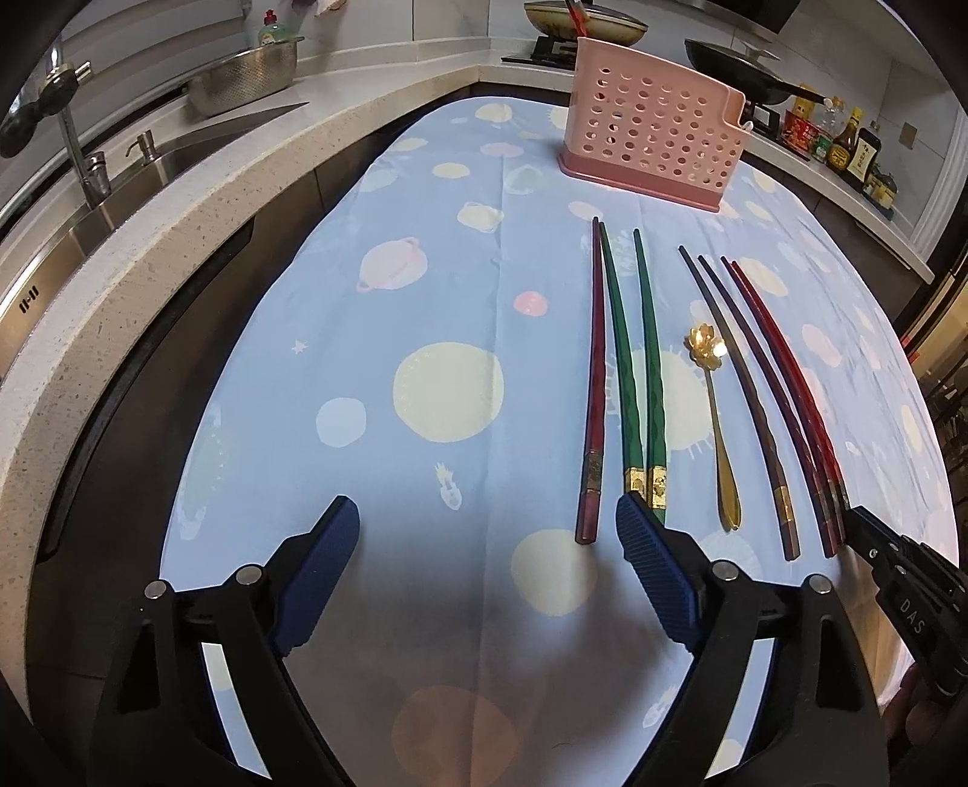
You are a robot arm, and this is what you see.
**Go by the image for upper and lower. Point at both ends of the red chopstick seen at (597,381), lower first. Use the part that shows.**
(584,544) and (594,217)

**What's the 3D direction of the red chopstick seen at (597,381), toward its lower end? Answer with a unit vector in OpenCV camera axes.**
(-0.20, 0.82, -0.54)

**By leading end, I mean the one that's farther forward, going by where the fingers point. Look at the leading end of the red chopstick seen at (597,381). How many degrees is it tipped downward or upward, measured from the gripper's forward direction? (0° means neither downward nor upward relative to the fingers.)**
upward by 41 degrees

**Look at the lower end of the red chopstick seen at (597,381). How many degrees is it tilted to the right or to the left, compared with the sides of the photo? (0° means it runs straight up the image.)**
to the left by 2 degrees

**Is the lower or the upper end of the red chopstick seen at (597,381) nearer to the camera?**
the lower end

